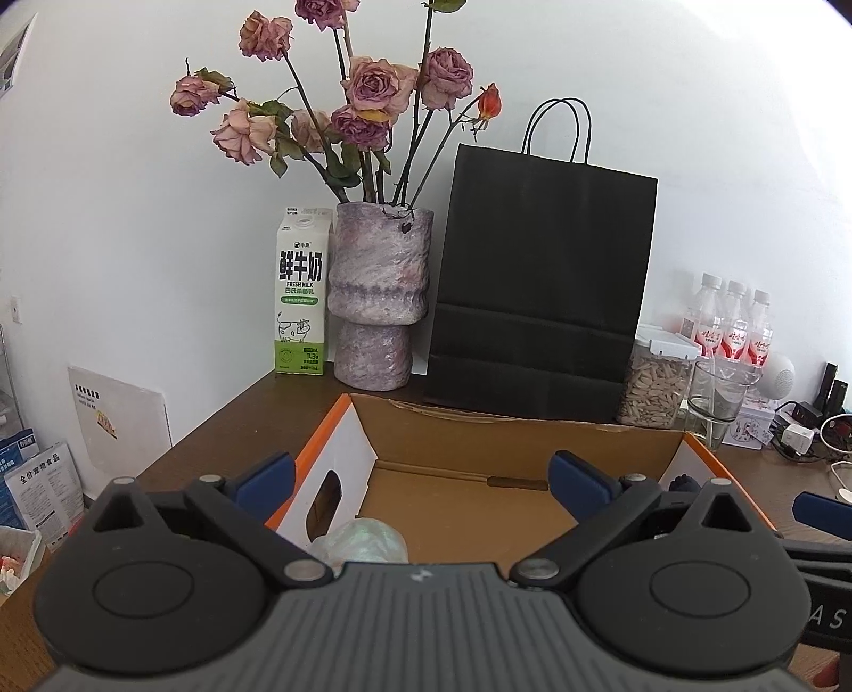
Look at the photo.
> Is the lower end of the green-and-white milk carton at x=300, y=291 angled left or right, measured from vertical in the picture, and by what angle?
0 degrees.
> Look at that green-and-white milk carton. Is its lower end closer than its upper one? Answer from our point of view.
No.
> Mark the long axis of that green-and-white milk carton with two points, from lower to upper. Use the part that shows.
x=302, y=374 and x=302, y=207
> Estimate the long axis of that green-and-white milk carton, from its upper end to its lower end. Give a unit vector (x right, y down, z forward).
x=-0.06, y=0.96, z=0.27
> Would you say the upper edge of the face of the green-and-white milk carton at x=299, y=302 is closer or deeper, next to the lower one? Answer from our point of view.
Closer.
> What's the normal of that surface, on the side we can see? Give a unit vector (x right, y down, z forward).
x=0.12, y=0.28, z=-0.95
